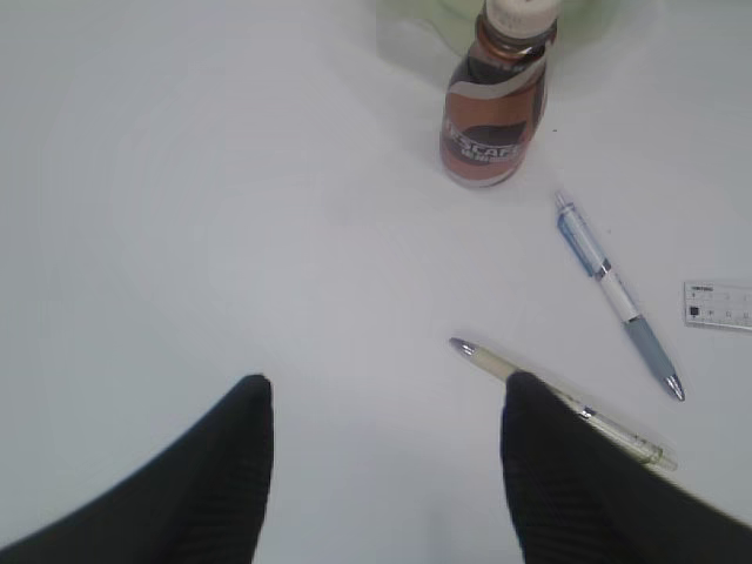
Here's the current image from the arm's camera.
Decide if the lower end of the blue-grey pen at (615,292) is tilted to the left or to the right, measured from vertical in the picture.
To the right.

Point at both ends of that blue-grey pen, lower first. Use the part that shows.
(683,399) and (552,195)

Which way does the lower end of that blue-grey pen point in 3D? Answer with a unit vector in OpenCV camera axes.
(0.46, 0.87, -0.20)

